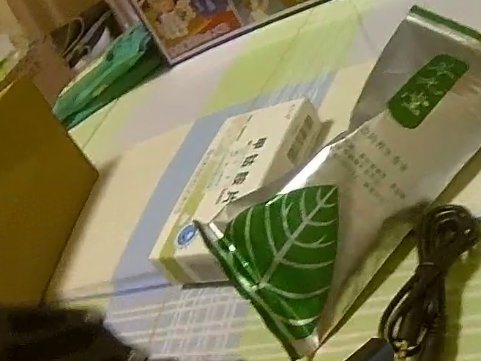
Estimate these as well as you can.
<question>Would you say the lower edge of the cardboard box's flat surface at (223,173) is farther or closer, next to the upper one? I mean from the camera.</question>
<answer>closer</answer>
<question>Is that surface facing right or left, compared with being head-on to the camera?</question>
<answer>left</answer>
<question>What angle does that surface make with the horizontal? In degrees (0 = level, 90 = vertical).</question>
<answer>0°</answer>
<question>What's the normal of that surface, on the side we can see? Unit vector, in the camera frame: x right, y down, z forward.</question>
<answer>[-0.55, -0.68, -0.49]</answer>
